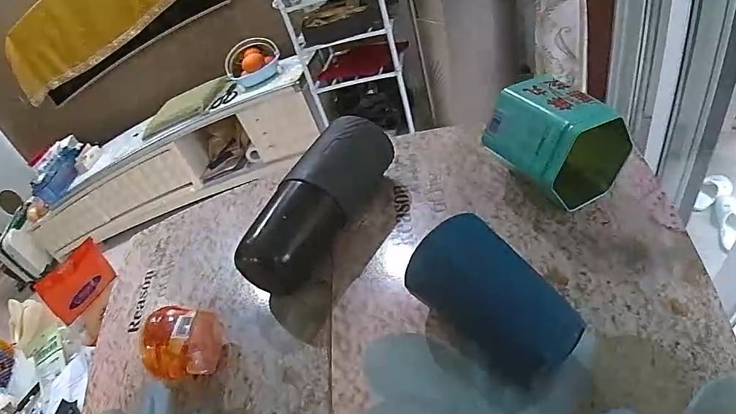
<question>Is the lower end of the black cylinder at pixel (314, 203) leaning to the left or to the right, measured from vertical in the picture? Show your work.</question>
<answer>Ends: lower (258, 286); upper (376, 125)
Result: To the left</answer>
